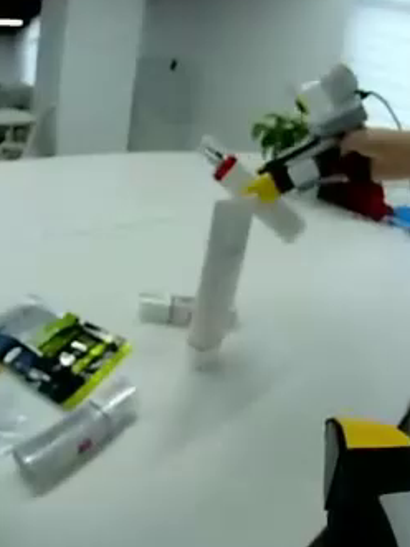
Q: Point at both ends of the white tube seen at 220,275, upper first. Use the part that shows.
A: 234,199 and 203,352
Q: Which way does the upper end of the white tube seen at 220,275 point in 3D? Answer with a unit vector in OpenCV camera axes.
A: x=0.16, y=-0.87, z=-0.47
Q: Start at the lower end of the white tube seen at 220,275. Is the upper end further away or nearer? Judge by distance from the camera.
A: Nearer
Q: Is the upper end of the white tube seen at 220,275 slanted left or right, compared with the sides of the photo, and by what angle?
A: Right by 12 degrees
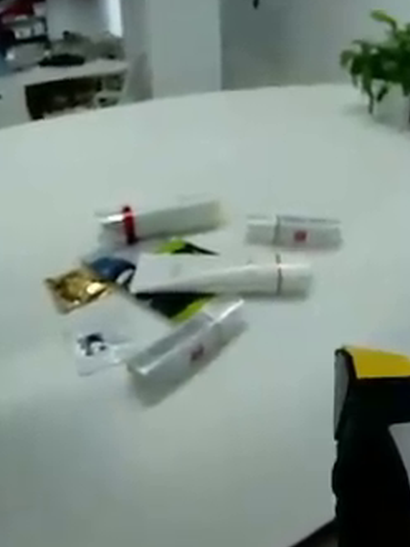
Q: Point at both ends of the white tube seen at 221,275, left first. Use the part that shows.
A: 132,270 and 309,277
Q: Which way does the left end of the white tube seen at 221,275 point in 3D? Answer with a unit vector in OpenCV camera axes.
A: x=-0.99, y=-0.05, z=0.11
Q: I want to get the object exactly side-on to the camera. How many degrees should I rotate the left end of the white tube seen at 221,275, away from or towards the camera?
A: Turn it towards the camera by 4 degrees
